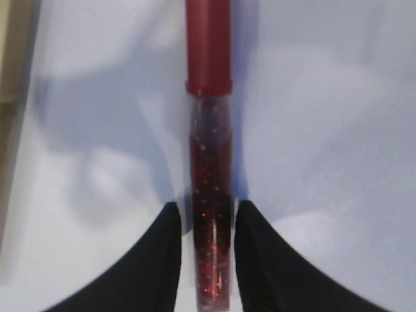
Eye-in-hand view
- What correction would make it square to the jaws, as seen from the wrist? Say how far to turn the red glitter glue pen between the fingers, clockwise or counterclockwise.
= Turn it clockwise by 1 deg.
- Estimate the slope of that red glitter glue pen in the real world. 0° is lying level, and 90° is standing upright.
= 1 deg.
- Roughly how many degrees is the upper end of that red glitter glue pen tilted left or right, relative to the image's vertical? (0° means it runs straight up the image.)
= Left by 1 deg.
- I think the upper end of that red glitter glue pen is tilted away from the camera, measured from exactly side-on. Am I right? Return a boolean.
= False
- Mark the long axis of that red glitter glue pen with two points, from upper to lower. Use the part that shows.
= column 209, row 0 and column 214, row 311
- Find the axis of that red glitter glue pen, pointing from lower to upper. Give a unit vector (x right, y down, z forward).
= [-0.02, -0.90, -0.44]
